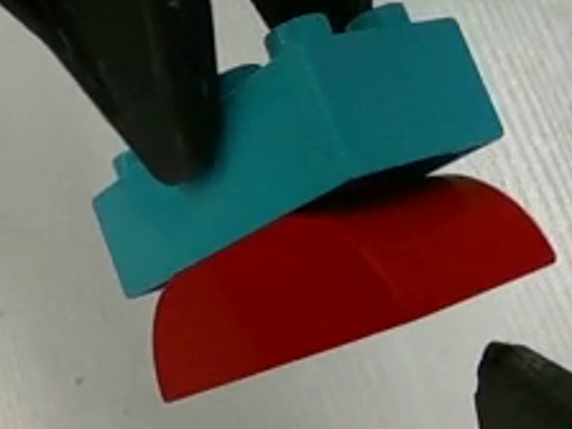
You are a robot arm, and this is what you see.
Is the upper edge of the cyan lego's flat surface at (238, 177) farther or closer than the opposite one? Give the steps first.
Normal (right, down, forward): [-0.72, 0.17, -0.68]
Result: closer

